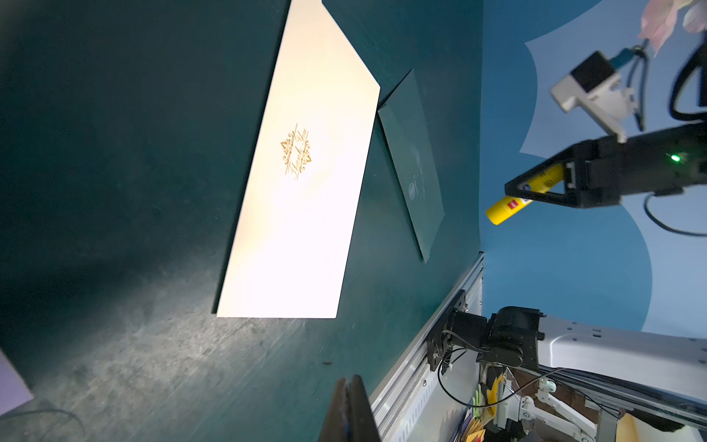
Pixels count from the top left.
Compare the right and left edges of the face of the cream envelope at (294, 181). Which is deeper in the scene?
the right edge
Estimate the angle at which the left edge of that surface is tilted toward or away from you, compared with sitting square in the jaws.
50 degrees toward me
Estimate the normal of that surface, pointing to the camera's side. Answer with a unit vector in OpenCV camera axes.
x=0.78, y=0.05, z=-0.63
